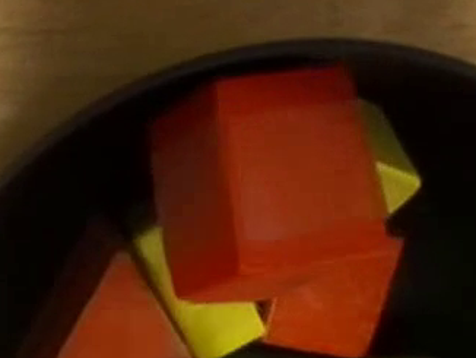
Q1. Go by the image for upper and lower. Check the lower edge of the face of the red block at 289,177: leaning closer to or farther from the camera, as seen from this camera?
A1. closer to the camera

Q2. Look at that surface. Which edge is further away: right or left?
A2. the right edge

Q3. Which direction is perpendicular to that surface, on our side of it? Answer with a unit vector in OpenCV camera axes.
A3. (0.30, -0.40, -0.87)

